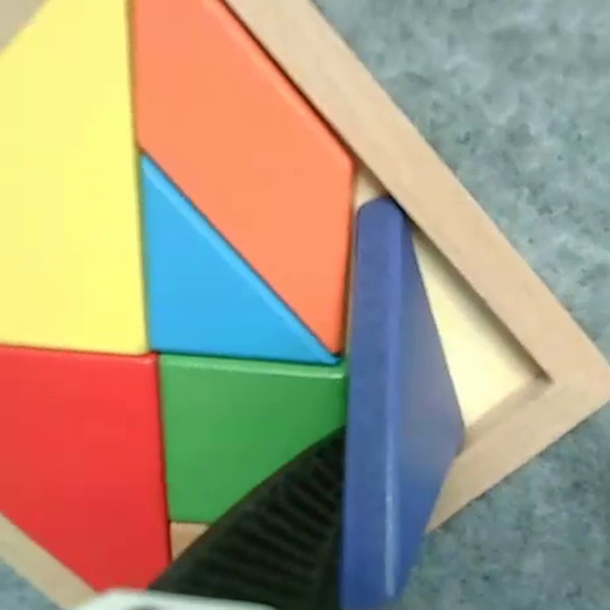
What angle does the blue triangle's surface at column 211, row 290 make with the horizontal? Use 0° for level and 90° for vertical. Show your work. Normal (right, down, forward): (-0.22, 0.26, -0.94)
Up: (-0.14, 0.29, -0.95)
Result: 5°
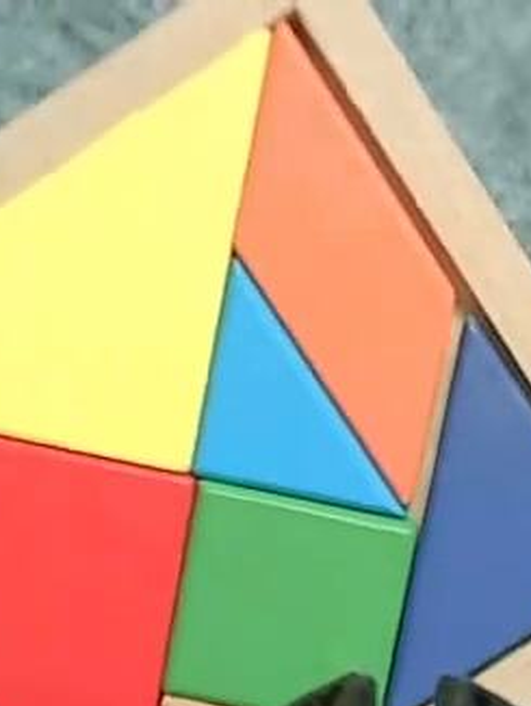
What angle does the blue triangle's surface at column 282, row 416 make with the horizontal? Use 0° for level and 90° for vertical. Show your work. Normal (right, down, forward): (-0.16, -0.05, -0.99)
Up: (-0.15, -0.07, -0.99)
Result: 1°
